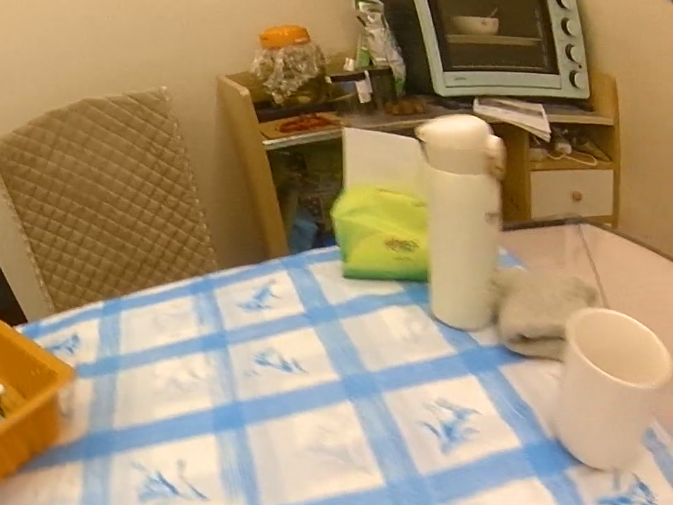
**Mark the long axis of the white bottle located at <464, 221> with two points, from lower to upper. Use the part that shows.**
<459, 329> and <459, 114>

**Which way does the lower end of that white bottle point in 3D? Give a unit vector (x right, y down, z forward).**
(0.06, 0.89, 0.44)

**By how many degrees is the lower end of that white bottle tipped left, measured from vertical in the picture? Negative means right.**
0

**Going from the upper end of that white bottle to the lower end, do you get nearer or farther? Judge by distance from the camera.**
farther

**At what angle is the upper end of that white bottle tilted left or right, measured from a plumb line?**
right by 2 degrees

